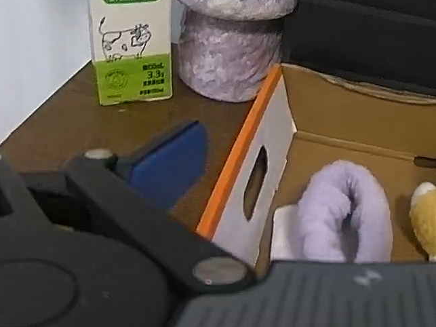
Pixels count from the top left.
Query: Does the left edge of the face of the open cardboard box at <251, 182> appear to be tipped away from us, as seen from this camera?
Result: no
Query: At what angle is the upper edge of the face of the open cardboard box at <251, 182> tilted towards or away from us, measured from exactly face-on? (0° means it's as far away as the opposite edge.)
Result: 1 degree towards
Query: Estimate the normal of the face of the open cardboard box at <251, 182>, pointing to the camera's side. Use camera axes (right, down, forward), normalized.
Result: [0.92, 0.01, -0.38]
